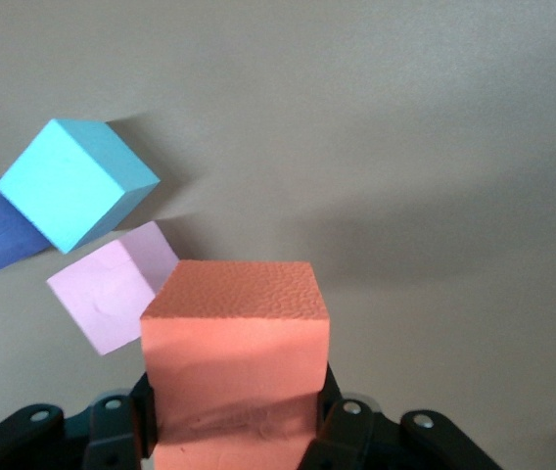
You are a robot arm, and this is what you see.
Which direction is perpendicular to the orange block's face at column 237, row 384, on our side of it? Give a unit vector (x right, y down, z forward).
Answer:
[0.04, 0.23, -0.97]
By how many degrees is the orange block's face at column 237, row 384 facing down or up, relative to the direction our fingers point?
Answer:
down by 9 degrees
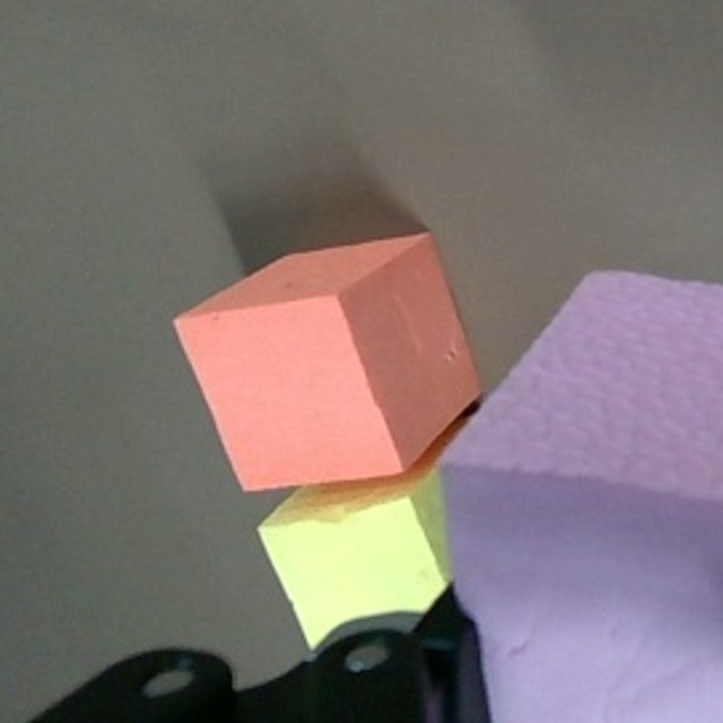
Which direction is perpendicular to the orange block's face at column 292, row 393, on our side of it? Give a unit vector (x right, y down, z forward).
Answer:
[-0.48, 0.40, -0.78]
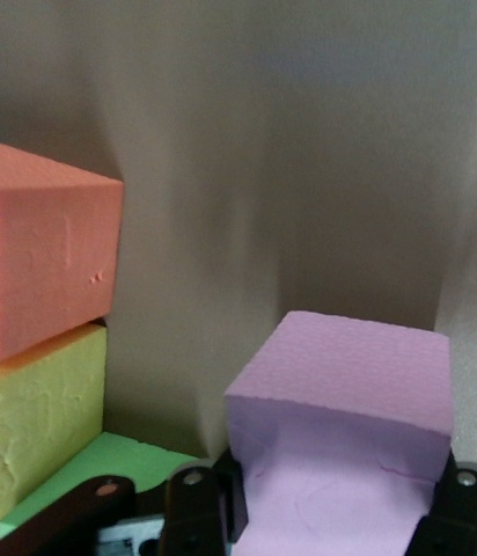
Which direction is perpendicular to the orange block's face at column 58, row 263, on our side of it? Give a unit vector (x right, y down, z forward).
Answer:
[0.90, 0.27, -0.35]
